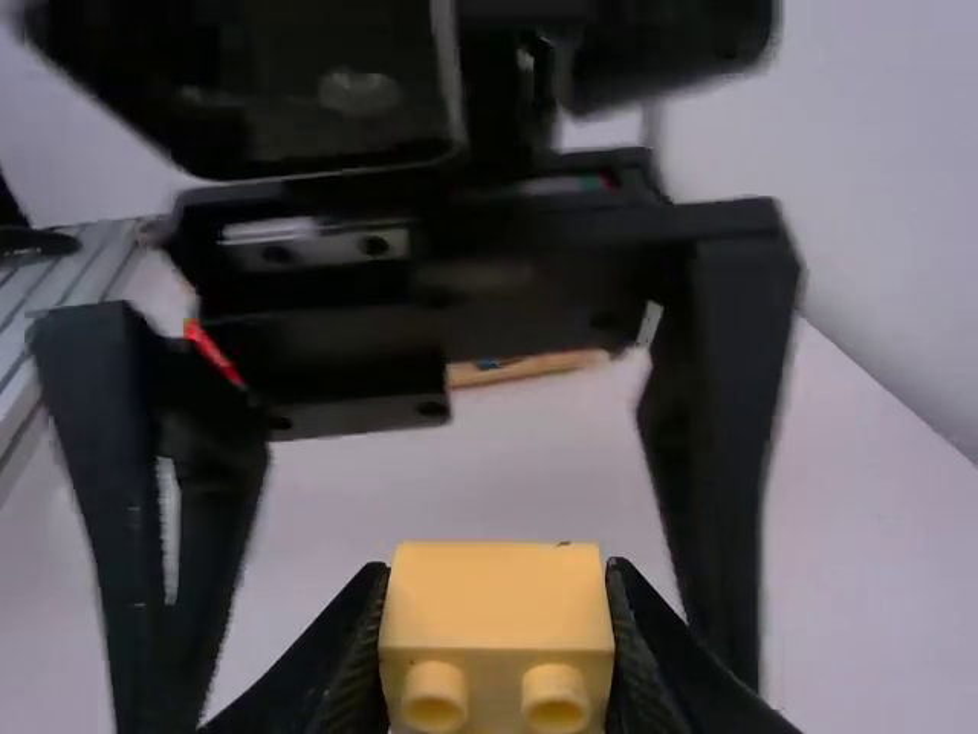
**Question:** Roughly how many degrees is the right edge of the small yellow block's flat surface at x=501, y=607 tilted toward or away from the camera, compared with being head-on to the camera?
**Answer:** 0°

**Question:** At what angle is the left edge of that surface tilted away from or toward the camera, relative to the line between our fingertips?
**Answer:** 0°

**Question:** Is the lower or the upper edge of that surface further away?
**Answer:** the upper edge

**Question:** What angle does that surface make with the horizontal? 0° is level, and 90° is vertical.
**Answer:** 6°

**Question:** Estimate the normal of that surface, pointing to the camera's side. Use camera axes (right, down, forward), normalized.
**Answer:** (-0.01, -0.83, -0.55)

